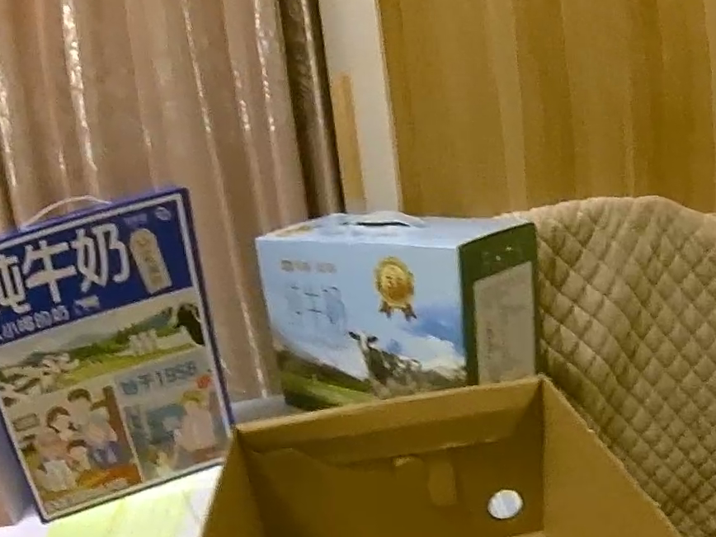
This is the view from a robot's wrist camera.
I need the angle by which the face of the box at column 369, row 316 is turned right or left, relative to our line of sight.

left by 46 degrees

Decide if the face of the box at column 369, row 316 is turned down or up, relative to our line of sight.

down

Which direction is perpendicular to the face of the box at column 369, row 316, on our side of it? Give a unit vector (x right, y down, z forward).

(-0.70, 0.22, -0.68)

